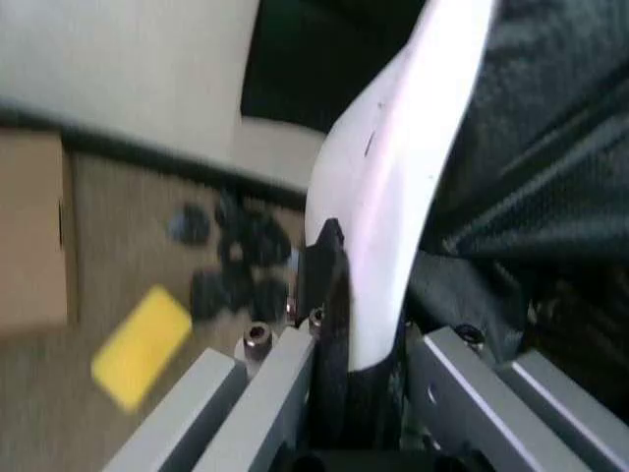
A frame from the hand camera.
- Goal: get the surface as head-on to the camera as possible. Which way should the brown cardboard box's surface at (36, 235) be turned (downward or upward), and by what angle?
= Turn it down by 24°.
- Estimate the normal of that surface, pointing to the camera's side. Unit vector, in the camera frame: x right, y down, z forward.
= (0.44, -0.40, -0.80)
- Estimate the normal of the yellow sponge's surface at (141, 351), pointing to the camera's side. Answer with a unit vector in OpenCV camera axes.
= (0.50, -0.30, -0.81)
